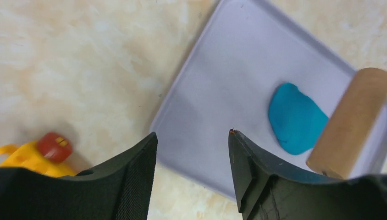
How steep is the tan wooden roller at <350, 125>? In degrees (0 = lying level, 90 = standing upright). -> 1°
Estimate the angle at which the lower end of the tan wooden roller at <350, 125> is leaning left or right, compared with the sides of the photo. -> 24° left
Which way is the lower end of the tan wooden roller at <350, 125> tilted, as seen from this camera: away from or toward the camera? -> Toward
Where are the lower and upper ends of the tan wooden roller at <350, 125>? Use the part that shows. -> <327, 177> and <375, 68>
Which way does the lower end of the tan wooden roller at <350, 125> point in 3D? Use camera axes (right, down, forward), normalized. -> x=-0.48, y=0.87, z=-0.11
